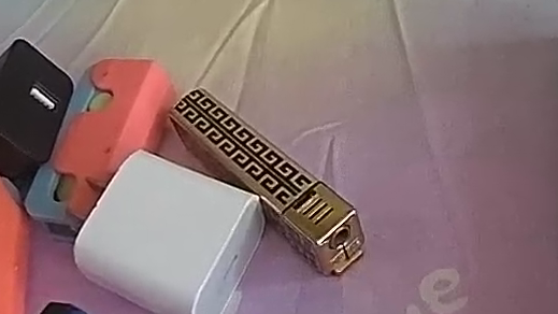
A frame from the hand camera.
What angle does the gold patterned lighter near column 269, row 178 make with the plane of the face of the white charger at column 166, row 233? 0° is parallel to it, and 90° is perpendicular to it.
12°.

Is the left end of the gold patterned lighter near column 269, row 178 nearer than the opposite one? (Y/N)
N

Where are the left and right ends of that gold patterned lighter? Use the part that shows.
column 179, row 98 and column 359, row 257

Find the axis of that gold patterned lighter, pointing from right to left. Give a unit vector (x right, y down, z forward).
[-0.61, -0.51, 0.61]

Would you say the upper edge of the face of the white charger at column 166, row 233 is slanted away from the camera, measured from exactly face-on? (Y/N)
Y

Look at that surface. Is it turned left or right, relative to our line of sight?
Left.

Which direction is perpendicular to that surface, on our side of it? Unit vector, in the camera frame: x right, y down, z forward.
[-0.10, -0.52, -0.85]

